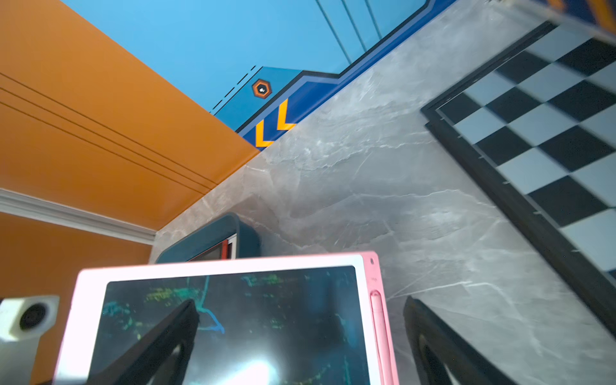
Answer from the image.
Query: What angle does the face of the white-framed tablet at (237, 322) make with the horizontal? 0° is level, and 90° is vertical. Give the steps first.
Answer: Normal (right, down, forward): x=0.02, y=-0.31, z=-0.95
Up: x=-0.57, y=-0.40, z=-0.72
Result: 37 degrees
